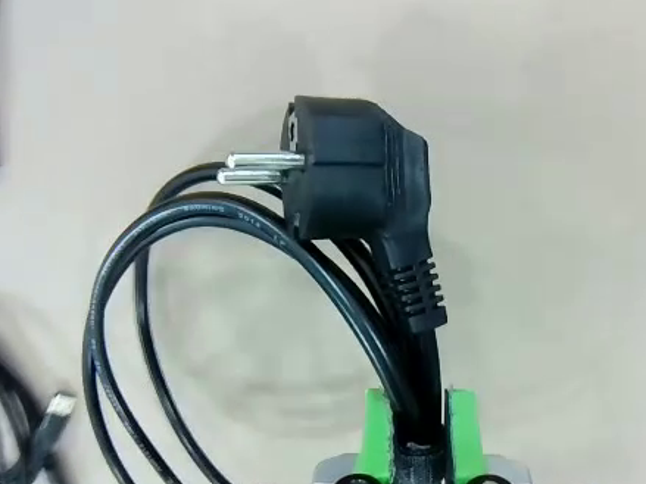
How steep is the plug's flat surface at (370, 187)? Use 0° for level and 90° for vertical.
23°.
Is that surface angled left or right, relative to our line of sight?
Right.
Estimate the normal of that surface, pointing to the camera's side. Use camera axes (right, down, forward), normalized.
[0.23, 0.16, -0.96]
